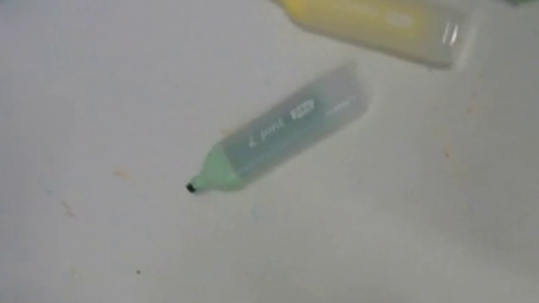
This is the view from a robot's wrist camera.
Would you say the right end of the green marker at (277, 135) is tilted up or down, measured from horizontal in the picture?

Up

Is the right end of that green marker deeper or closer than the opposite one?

Closer

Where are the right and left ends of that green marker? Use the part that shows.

(365, 82) and (188, 190)

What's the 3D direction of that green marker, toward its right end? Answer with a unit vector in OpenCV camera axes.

[0.79, -0.50, -0.37]

